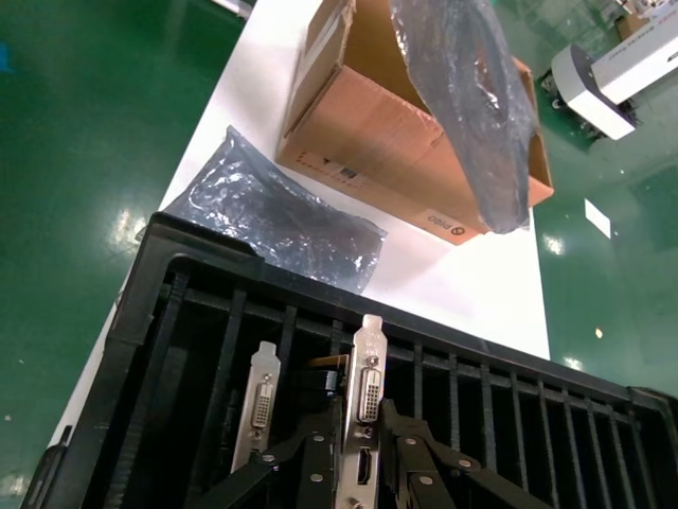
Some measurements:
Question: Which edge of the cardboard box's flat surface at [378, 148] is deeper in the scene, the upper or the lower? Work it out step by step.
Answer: Normal (right, down, forward): [-0.12, 0.86, -0.49]
Result: the lower edge

